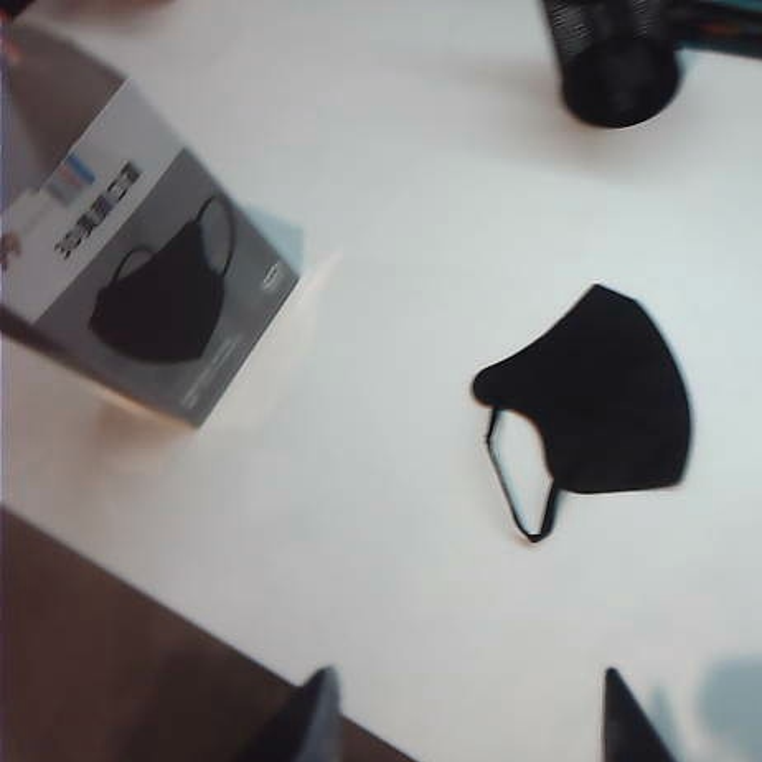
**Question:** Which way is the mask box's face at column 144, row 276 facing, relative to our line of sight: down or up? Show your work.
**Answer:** Normal (right, down, forward): [0.76, 0.35, -0.55]
Result: Down.

